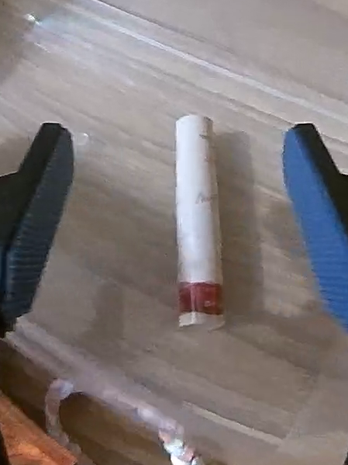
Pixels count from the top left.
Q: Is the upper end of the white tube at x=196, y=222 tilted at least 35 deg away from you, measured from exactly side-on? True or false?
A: False
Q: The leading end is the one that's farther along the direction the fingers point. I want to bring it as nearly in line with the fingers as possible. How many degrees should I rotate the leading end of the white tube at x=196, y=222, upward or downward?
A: Turn it down by 32 deg
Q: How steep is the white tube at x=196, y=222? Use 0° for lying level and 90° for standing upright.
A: 1 deg
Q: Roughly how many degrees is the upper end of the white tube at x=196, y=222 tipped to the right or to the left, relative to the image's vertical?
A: Left by 3 deg
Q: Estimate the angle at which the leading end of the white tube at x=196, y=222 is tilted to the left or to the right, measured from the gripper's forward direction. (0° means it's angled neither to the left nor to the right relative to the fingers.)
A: Left by 2 deg
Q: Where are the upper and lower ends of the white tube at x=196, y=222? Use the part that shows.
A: x=191, y=115 and x=201, y=328
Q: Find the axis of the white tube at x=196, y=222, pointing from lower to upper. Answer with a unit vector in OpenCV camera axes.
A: x=-0.03, y=-0.95, z=0.30
